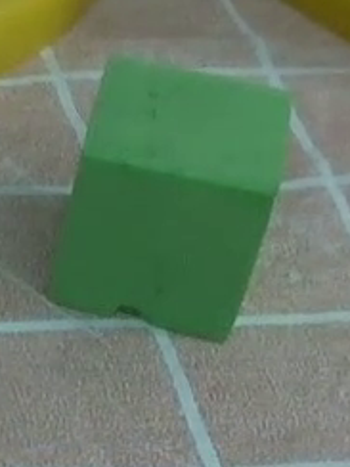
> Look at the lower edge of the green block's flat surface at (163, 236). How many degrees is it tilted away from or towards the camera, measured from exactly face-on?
away from the camera by 34°
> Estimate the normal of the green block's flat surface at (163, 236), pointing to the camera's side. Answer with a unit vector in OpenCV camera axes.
[-0.07, 0.55, -0.83]
